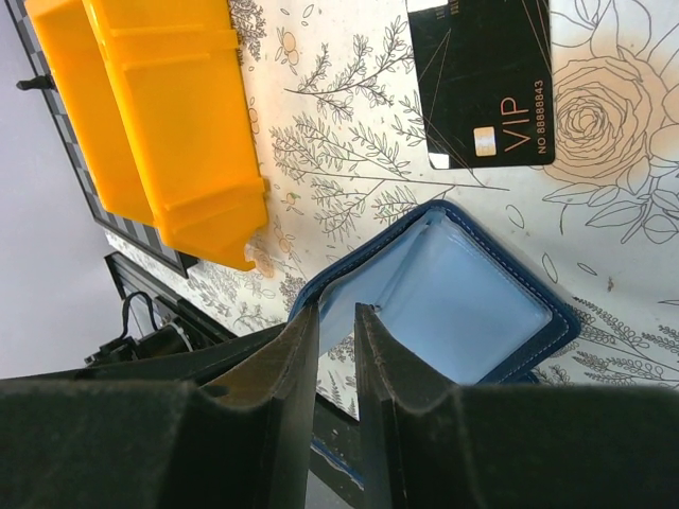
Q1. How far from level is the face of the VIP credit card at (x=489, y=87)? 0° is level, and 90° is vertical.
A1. 1 degree.

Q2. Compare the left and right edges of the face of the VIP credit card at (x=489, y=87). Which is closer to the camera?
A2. Right.

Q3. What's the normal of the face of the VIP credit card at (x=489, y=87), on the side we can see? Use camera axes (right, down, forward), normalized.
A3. x=-0.70, y=0.38, z=-0.60

